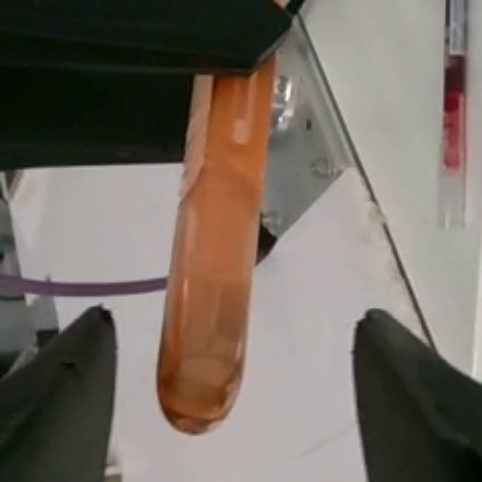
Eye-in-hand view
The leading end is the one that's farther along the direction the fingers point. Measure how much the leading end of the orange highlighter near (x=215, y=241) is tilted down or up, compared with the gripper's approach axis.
20 degrees up
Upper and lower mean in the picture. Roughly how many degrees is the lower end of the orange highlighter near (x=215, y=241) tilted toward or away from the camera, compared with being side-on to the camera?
19 degrees toward the camera
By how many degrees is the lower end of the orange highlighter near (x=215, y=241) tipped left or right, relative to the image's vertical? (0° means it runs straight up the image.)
6 degrees left
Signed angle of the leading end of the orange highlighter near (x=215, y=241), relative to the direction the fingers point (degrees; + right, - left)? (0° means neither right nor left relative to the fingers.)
5
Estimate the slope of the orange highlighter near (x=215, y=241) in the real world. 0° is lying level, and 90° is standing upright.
14 degrees
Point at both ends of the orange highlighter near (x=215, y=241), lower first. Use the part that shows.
(x=196, y=433) and (x=233, y=52)
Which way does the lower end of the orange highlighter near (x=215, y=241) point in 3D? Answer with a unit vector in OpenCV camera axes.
x=-0.08, y=0.95, z=-0.31
